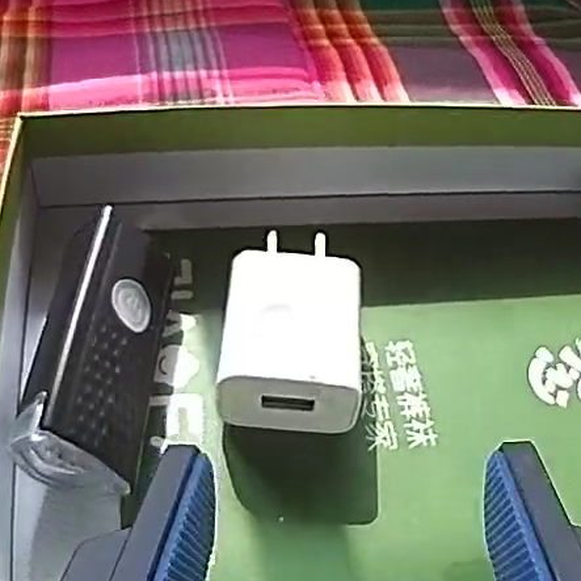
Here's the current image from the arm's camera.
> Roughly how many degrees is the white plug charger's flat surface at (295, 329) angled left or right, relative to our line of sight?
8 deg right.
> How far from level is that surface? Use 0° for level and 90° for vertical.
2 deg.
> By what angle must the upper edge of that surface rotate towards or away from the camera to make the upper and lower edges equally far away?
Turn it 38 deg towards the camera.
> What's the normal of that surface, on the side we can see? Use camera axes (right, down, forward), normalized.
[0.11, -0.65, -0.75]
